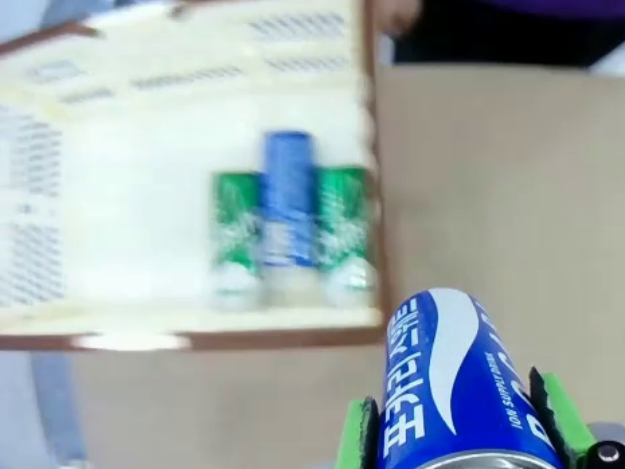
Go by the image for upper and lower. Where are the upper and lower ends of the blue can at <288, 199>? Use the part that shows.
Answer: <289, 132> and <289, 267>
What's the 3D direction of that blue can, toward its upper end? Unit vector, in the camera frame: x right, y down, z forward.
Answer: (-0.02, -1.00, 0.04)
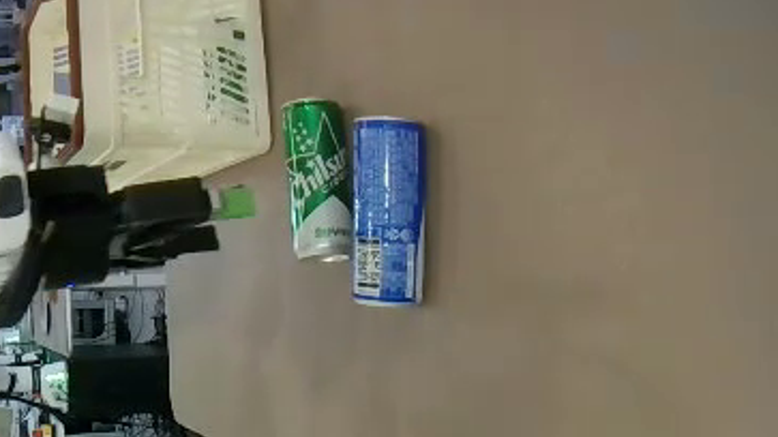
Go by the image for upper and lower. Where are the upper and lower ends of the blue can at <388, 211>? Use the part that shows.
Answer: <386, 118> and <387, 304>
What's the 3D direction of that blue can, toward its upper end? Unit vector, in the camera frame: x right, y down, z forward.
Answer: (0.02, -1.00, 0.02)
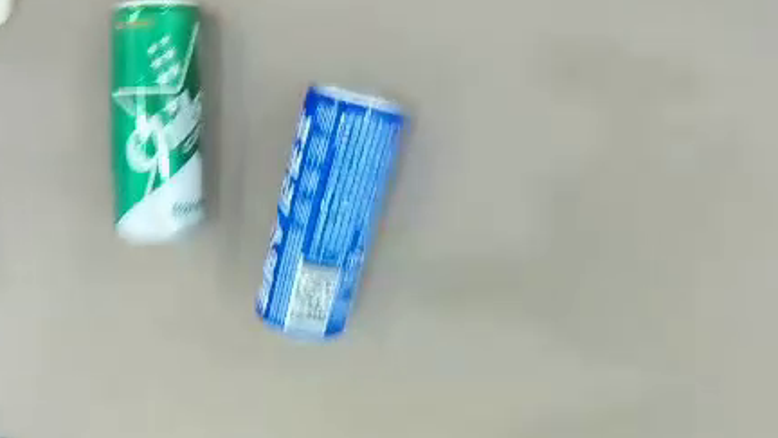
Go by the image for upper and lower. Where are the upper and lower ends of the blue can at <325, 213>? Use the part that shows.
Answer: <357, 92> and <295, 334>
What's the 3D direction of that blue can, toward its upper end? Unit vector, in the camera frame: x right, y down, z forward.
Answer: (0.27, -0.94, -0.22)
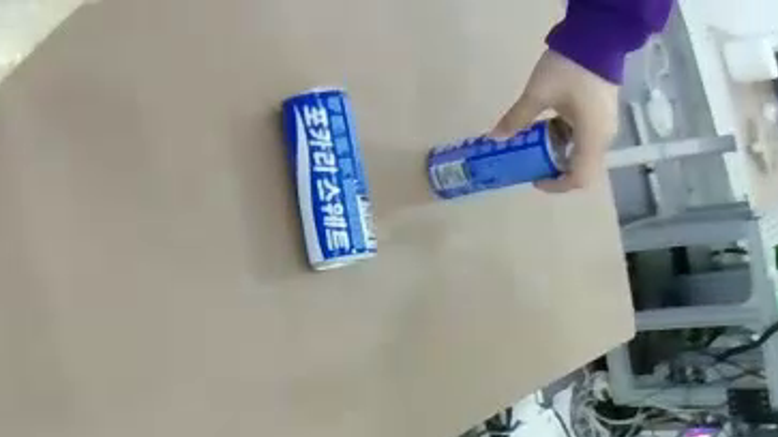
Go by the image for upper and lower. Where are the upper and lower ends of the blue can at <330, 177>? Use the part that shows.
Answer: <315, 90> and <344, 265>
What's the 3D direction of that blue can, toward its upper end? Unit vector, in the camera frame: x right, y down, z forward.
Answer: (-0.15, -0.98, 0.12)
